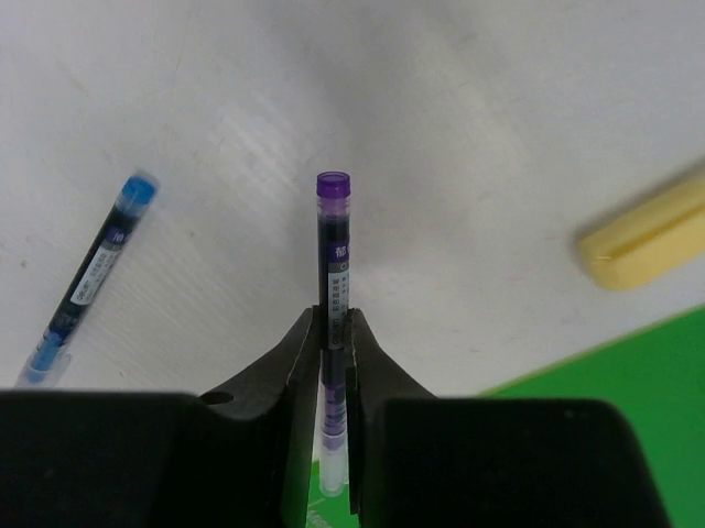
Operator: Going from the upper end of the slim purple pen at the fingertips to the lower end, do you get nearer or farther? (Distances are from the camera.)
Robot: farther
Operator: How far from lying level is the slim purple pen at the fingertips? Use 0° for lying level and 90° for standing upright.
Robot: 1°
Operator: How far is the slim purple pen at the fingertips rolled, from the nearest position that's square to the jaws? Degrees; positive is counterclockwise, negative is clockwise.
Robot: 0
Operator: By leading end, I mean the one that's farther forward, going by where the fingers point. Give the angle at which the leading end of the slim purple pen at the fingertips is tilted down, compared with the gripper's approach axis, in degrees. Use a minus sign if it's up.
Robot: -66
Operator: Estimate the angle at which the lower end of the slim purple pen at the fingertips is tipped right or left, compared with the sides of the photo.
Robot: 0°
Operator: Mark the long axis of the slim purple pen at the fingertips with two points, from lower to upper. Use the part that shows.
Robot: (x=334, y=495) and (x=332, y=172)
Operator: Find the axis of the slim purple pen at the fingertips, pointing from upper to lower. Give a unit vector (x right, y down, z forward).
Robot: [-0.01, 0.90, 0.44]
